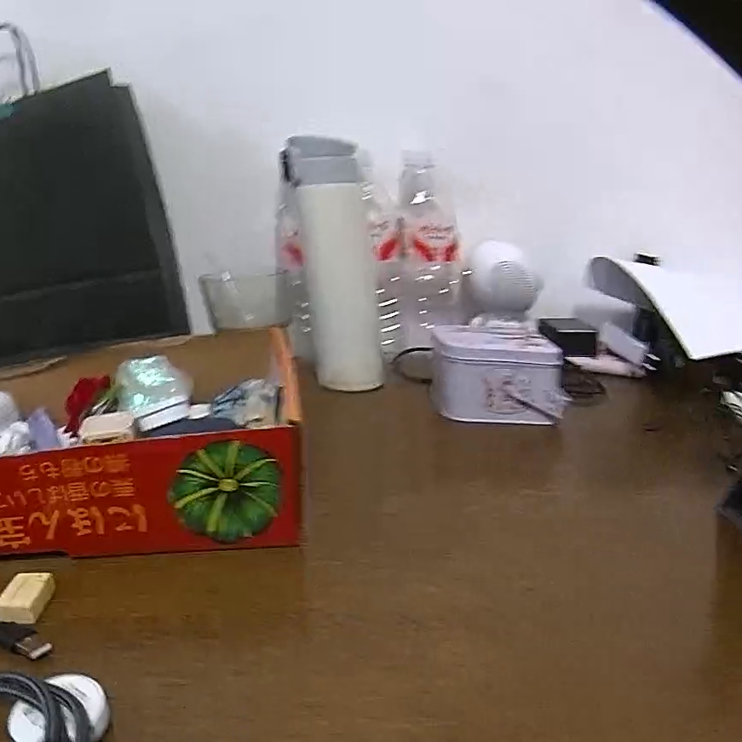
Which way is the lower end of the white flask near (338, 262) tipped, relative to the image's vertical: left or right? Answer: right
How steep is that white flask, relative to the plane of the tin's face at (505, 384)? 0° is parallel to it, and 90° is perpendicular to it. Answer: 4°
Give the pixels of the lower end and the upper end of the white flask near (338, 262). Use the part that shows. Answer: (351, 392) and (315, 135)
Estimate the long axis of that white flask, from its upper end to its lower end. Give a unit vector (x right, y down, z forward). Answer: [0.03, 0.96, 0.29]
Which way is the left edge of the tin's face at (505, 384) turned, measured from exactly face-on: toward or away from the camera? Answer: toward
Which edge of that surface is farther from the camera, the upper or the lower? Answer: lower
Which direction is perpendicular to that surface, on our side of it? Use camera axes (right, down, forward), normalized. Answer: [0.09, 0.22, -0.97]
